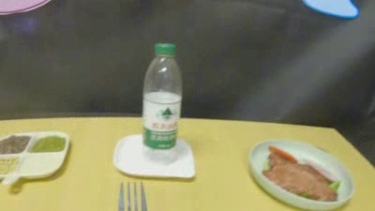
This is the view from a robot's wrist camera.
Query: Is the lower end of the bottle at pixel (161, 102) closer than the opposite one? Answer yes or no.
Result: No
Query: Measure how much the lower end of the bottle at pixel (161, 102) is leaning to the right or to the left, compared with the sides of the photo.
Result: Left by 2 deg
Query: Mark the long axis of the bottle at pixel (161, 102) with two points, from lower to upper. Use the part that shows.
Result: (159, 162) and (163, 43)
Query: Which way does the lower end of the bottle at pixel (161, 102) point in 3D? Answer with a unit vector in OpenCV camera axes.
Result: [-0.07, 0.98, 0.20]
